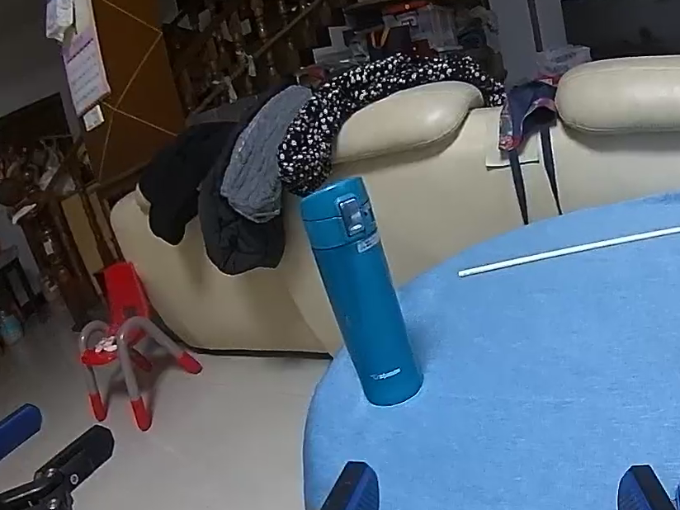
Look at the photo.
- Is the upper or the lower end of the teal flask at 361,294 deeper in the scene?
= Lower.
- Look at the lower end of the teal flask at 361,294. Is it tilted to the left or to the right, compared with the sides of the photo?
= Right.
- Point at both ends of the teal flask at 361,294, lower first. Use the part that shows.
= 398,403 and 328,184
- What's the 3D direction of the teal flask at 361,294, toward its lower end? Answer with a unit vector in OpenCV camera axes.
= (0.29, 0.89, 0.36)
